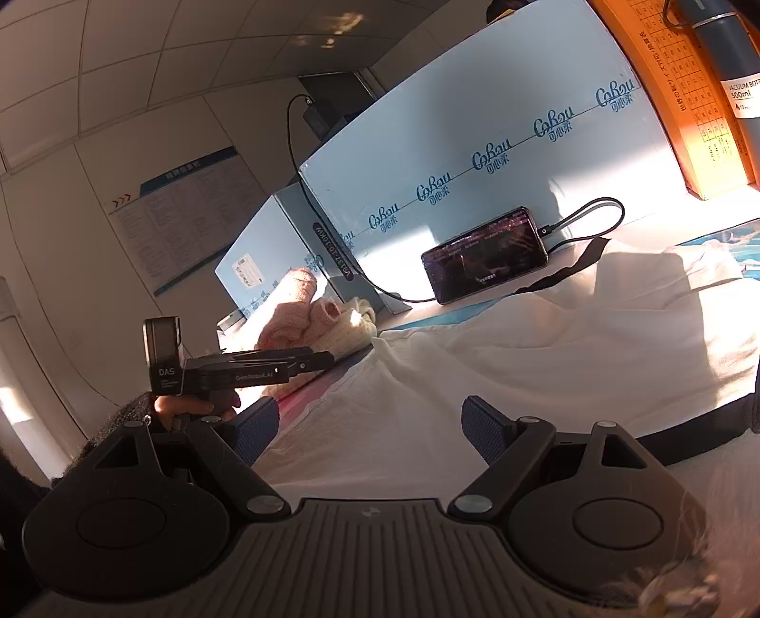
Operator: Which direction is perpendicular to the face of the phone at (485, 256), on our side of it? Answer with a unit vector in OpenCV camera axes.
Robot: x=-0.59, y=0.19, z=-0.78
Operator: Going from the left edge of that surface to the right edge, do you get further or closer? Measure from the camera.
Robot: Closer
